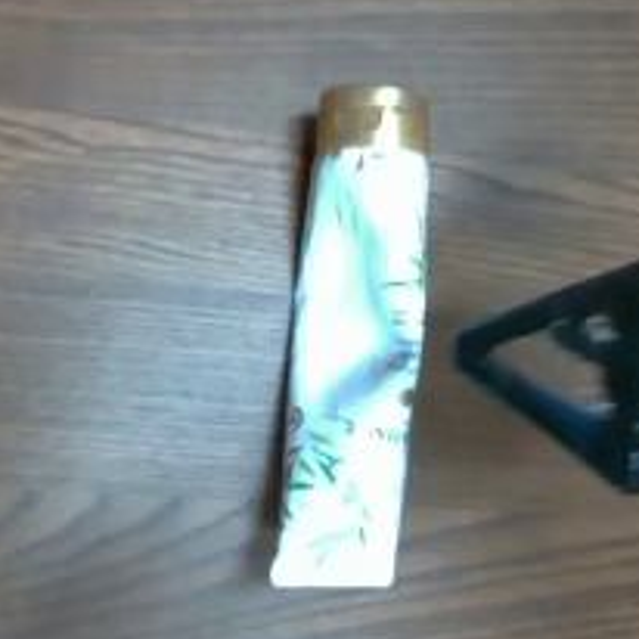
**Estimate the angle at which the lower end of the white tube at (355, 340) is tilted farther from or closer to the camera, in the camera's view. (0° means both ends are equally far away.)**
5 deg closer.

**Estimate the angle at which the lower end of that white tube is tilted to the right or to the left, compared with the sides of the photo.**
5 deg left.

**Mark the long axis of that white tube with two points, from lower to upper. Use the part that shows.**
(331, 590) and (378, 86)

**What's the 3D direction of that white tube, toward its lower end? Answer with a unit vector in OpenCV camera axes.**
x=-0.09, y=0.99, z=-0.11

